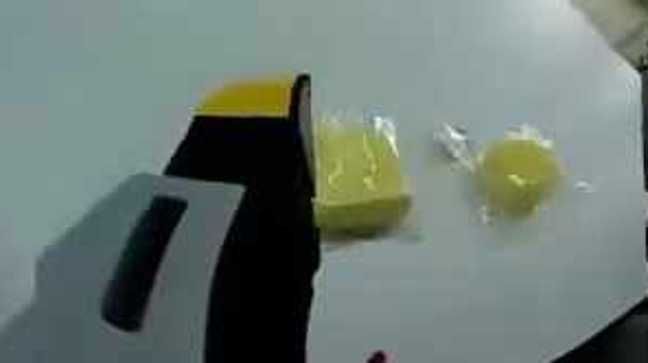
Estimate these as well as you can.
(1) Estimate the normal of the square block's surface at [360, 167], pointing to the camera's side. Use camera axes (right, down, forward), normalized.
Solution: x=0.36, y=-0.50, z=-0.79
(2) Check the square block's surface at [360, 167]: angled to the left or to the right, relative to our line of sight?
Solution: right
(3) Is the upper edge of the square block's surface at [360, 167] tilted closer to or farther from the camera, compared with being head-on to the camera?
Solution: farther
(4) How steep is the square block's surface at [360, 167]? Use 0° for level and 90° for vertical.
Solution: 1°
